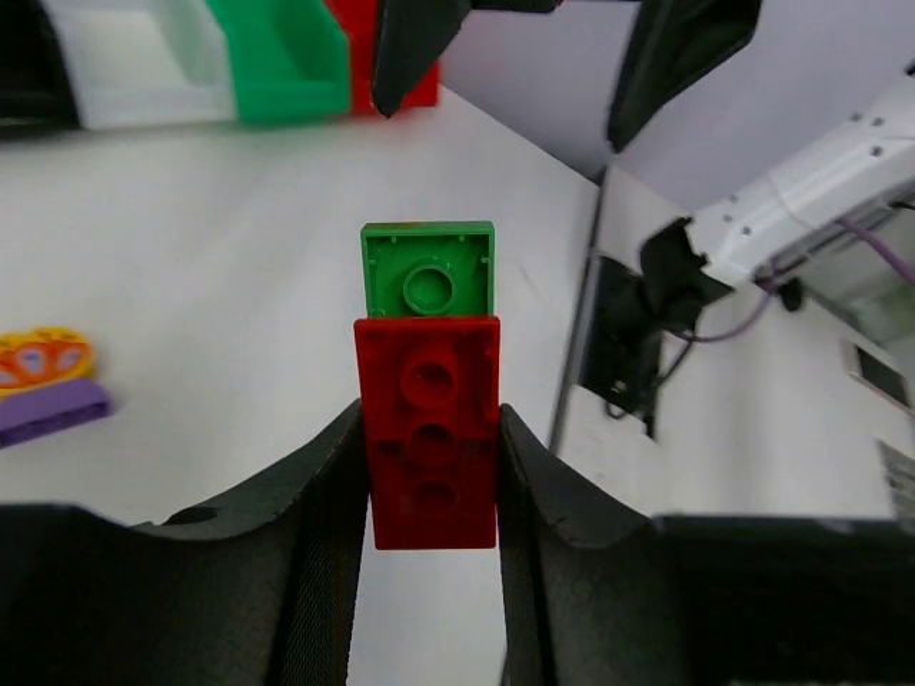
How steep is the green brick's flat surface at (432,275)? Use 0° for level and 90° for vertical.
49°

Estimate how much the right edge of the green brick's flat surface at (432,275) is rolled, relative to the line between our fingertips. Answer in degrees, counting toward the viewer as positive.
-1

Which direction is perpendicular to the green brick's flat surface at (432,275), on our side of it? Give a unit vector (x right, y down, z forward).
[0.02, 0.23, -0.97]

